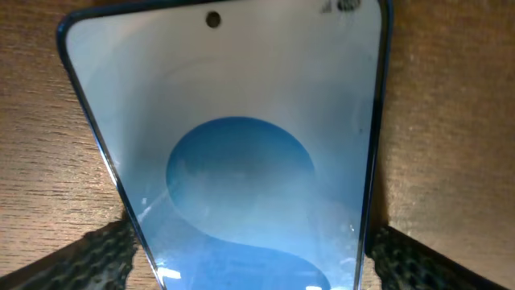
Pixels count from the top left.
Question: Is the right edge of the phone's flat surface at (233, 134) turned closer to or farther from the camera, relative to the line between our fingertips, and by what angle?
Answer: Closer by 1°.

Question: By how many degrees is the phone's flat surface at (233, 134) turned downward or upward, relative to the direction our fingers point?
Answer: Down by 1°.

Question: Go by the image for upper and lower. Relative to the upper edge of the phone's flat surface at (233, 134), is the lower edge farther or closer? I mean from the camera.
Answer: Farther.

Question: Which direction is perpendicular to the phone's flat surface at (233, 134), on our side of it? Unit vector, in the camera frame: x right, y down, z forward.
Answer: x=-0.03, y=0.45, z=-0.89

